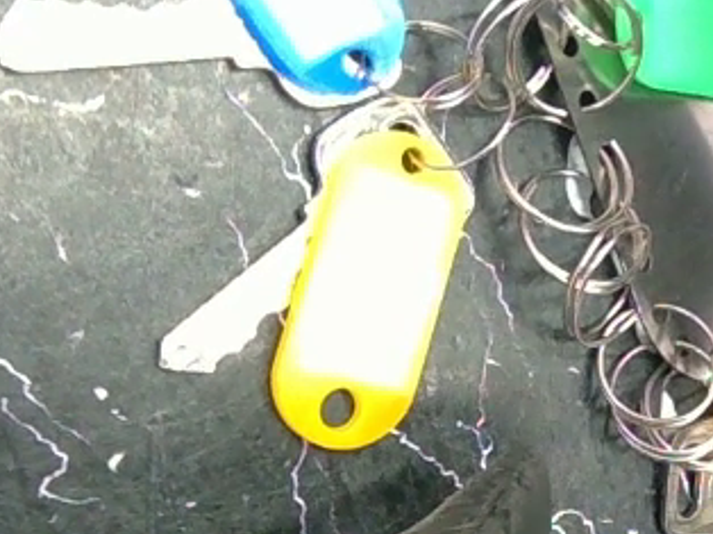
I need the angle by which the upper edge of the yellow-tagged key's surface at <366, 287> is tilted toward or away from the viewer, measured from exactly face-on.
Away from the viewer by 1 deg.
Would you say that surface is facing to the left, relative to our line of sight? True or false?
False.
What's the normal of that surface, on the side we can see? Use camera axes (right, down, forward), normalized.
x=0.34, y=-0.03, z=-0.94
